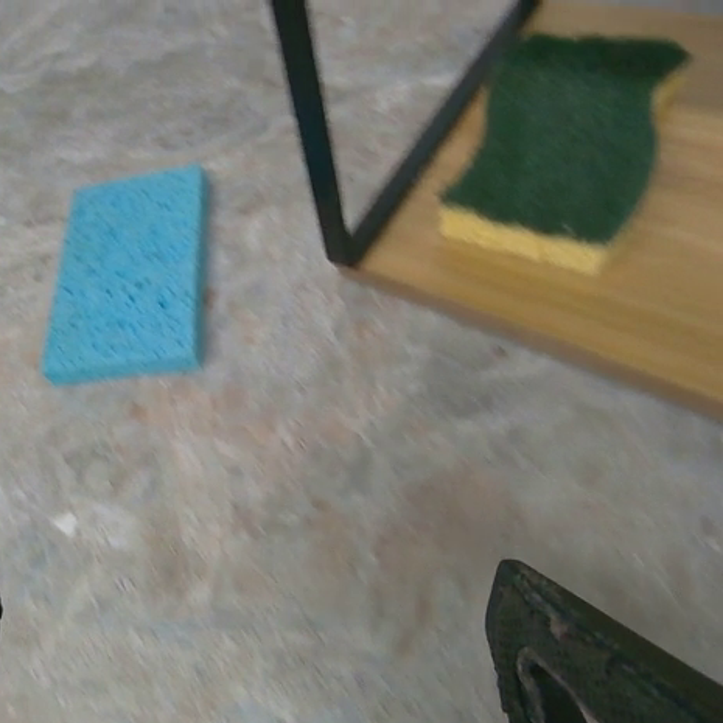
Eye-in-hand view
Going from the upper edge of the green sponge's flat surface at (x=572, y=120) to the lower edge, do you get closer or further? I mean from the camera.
closer
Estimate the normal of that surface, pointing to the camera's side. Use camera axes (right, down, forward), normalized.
[-0.12, -0.53, -0.84]
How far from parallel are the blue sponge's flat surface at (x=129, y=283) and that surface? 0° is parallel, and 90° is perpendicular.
3 degrees
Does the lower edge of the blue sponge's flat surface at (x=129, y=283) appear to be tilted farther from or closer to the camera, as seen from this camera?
closer
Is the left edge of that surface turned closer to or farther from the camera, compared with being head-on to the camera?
farther
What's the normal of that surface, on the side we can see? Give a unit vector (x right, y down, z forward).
[-0.08, -0.51, -0.86]
